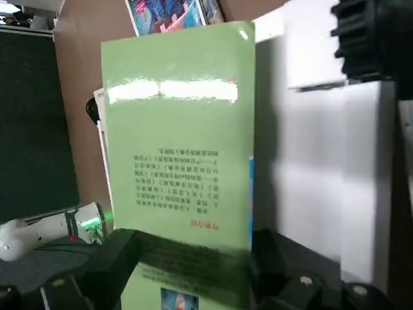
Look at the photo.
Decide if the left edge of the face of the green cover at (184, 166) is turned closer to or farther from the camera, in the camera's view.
Farther.
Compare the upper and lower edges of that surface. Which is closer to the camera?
Upper.
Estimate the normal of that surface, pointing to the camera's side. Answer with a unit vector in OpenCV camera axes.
[-0.38, 0.12, -0.92]
